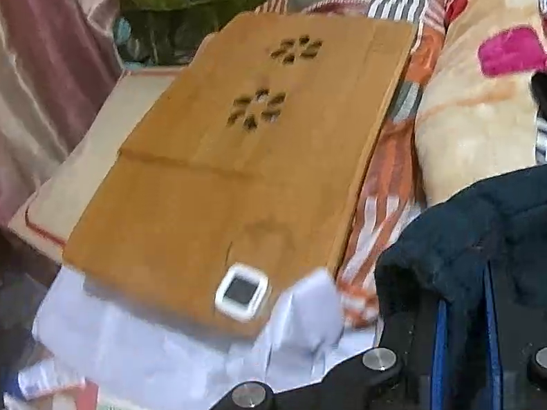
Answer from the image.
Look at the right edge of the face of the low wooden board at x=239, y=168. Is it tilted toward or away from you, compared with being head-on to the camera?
toward
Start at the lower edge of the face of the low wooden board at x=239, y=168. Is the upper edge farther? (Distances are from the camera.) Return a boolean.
true
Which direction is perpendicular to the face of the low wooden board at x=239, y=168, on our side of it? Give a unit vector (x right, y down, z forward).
(-0.25, -0.60, -0.76)
